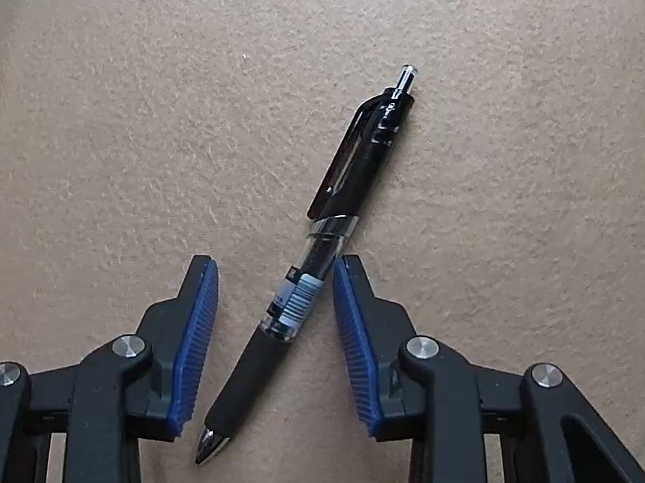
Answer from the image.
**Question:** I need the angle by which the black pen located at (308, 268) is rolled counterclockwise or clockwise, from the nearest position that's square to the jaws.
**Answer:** clockwise by 29 degrees

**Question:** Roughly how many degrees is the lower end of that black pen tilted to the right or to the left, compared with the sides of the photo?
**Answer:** to the left by 26 degrees

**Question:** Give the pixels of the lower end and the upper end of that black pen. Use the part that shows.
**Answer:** (201, 465) and (402, 61)

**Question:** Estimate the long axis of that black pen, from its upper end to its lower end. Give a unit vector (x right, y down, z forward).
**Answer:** x=-0.43, y=0.90, z=-0.05

